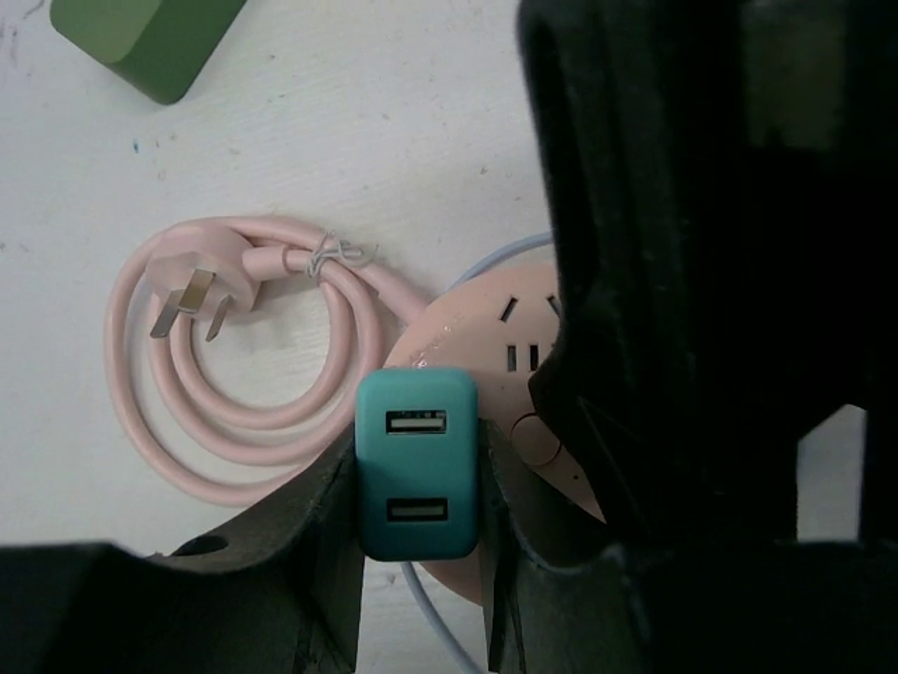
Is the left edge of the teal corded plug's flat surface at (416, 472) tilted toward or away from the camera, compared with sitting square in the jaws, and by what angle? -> 0°
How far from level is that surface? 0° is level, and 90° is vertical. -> 14°
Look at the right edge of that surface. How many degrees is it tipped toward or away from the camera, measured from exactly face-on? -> toward by 3°
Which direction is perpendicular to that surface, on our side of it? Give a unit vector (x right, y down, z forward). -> x=0.00, y=-0.07, z=-1.00
